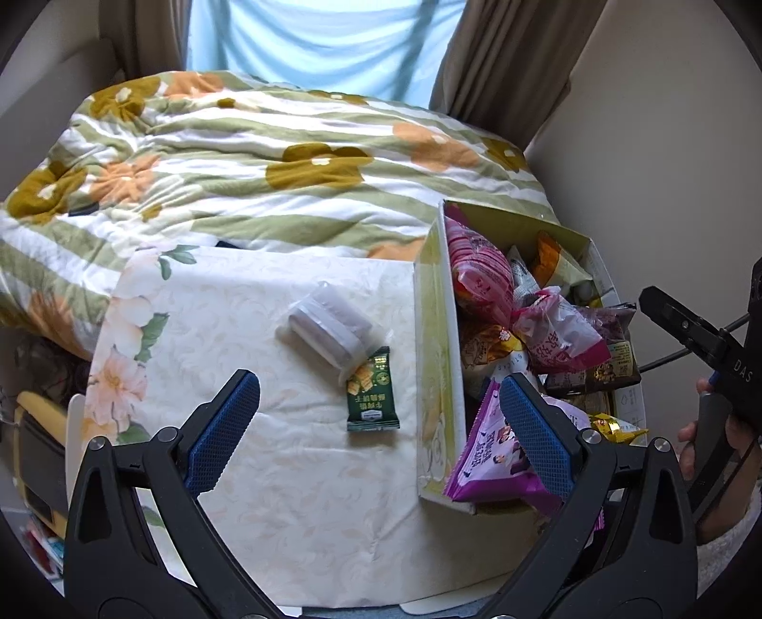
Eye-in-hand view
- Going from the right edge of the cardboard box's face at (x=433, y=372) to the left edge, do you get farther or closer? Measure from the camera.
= Farther
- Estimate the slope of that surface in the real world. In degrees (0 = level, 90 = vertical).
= 83°
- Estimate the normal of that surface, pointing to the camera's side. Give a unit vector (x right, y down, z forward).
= (-0.99, -0.08, -0.10)
